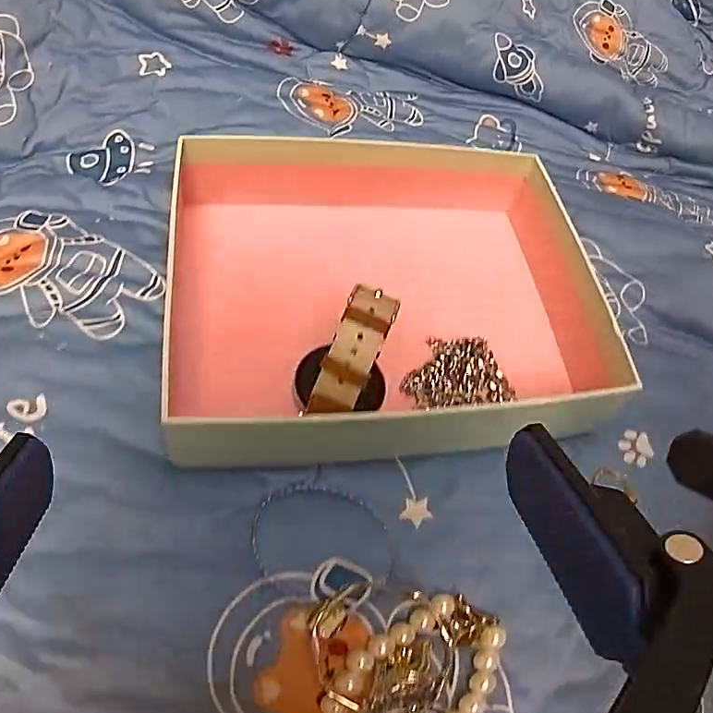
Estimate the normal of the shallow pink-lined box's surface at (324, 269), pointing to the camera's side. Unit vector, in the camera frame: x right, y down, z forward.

(0.21, -0.49, -0.84)

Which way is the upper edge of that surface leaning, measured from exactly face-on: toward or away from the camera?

Away from the camera

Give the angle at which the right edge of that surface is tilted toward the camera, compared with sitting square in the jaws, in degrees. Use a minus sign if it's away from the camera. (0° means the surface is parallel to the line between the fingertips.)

-5

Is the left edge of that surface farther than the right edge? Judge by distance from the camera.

Nope

